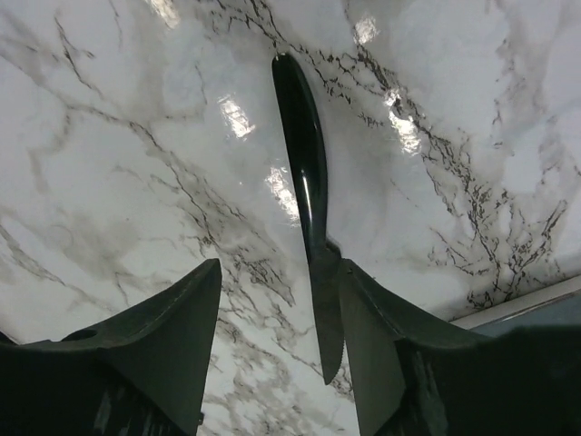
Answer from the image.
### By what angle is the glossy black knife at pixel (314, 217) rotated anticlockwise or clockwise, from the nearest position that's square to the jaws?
8 degrees anticlockwise.

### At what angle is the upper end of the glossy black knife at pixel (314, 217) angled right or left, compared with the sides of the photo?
8 degrees left.

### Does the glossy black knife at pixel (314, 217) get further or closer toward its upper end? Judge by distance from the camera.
Closer.

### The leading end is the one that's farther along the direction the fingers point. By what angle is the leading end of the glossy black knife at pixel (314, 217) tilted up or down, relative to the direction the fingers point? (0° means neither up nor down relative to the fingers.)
71 degrees up.

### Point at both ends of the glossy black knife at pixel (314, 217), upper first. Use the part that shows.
(291, 52) and (336, 382)

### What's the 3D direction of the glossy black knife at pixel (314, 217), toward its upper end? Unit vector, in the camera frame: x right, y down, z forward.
(-0.15, -0.85, -0.50)

